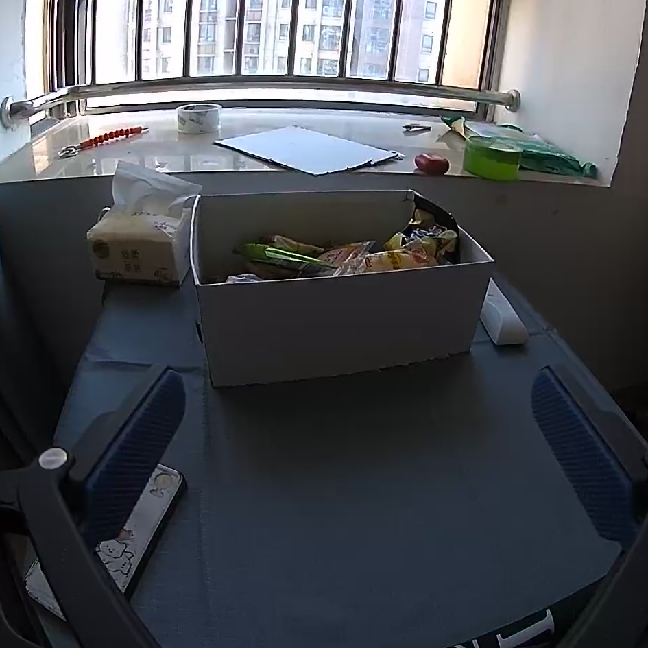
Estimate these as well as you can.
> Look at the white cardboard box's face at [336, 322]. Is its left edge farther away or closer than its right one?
closer
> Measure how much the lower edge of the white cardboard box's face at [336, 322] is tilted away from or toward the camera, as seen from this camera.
39 degrees away from the camera
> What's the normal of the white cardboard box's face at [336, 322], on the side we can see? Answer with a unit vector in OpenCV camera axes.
[0.23, 0.61, -0.75]
